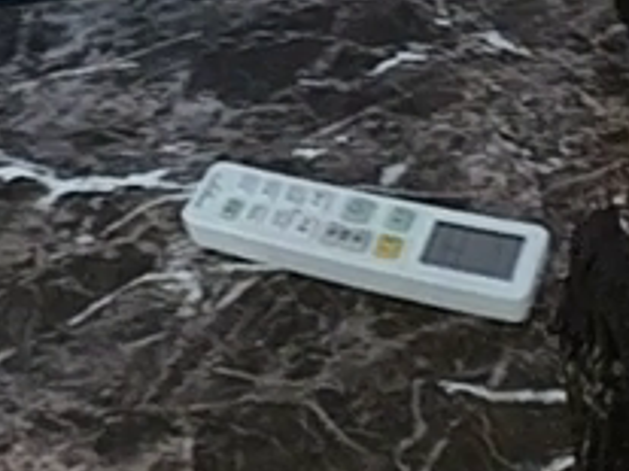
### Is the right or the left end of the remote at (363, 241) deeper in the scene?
the left end

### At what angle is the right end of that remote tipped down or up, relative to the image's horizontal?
down by 13°

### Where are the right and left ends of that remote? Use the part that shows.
(540, 278) and (187, 197)

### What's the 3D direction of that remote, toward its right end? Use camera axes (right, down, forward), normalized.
[0.91, 0.24, -0.32]

